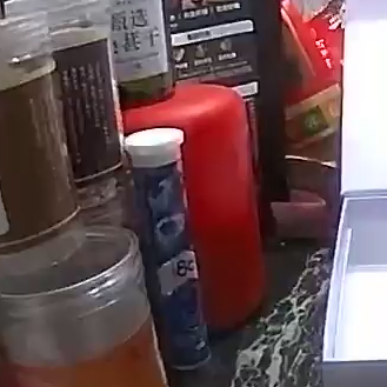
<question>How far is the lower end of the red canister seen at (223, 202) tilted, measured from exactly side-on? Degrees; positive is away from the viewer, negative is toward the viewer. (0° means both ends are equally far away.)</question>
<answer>18</answer>
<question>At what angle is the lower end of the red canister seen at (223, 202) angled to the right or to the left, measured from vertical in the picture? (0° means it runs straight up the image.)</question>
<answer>To the right by 8°</answer>
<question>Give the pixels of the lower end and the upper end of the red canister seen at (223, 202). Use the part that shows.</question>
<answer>(243, 326) and (208, 78)</answer>
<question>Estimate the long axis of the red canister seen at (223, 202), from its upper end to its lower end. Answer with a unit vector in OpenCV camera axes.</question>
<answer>x=0.16, y=0.95, z=0.28</answer>
